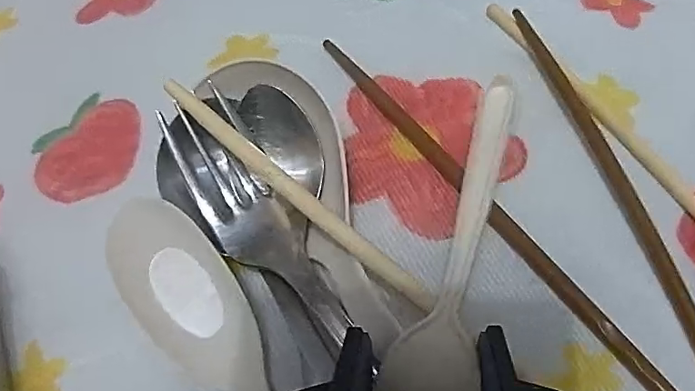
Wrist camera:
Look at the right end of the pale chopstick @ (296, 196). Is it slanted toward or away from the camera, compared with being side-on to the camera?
toward

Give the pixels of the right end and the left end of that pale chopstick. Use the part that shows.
(433, 307) and (165, 81)

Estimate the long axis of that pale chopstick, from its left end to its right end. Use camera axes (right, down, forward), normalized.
(0.75, 0.61, -0.26)

